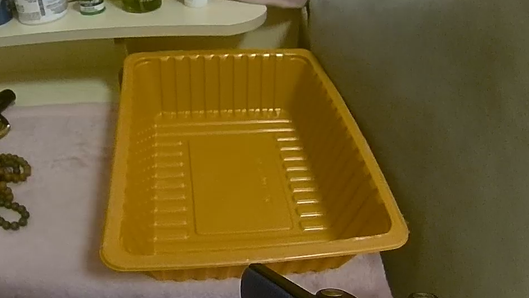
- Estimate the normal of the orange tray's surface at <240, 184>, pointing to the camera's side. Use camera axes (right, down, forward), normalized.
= x=0.16, y=-0.70, z=-0.70
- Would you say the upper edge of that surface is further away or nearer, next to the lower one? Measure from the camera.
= Further away
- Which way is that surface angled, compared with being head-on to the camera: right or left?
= Right
